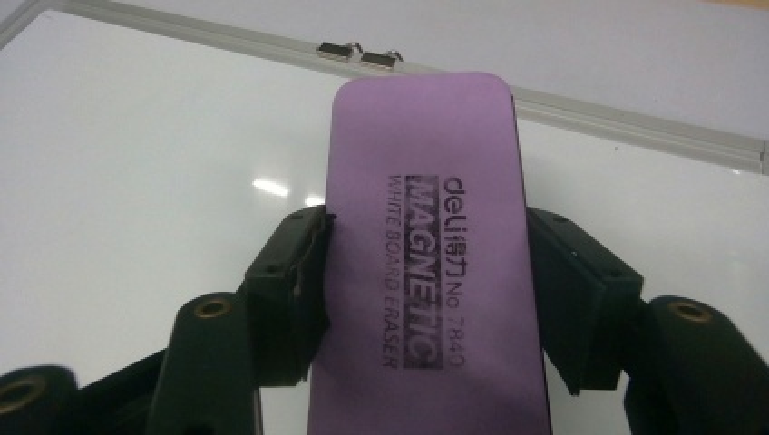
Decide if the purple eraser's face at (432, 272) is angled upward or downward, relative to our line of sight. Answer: Up.
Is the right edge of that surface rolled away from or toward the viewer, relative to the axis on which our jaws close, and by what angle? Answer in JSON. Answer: {"direction": "toward", "degrees": 8}
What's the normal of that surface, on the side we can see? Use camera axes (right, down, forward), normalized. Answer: x=-0.12, y=-0.29, z=-0.95
